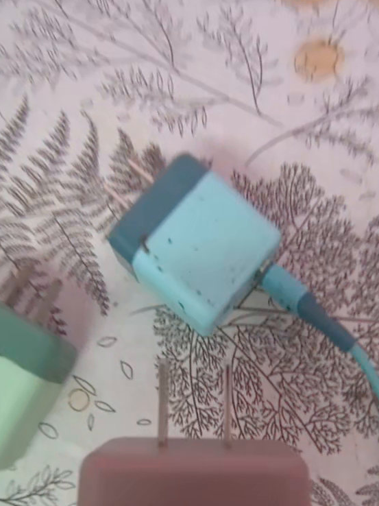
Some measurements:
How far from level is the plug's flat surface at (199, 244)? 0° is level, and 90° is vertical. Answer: 4 deg
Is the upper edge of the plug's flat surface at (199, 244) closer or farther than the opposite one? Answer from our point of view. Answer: farther
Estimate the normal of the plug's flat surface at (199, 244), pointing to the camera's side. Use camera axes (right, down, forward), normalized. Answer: [0.00, -0.31, -0.95]
